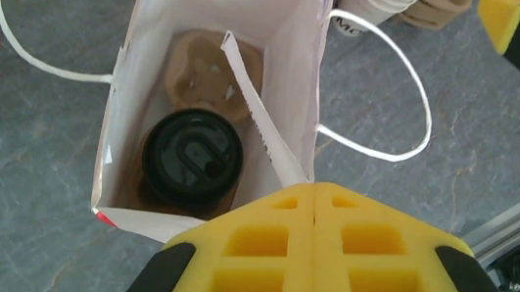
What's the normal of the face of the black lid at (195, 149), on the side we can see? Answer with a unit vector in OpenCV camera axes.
(0.25, -0.25, -0.94)
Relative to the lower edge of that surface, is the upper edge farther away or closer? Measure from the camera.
Farther away.
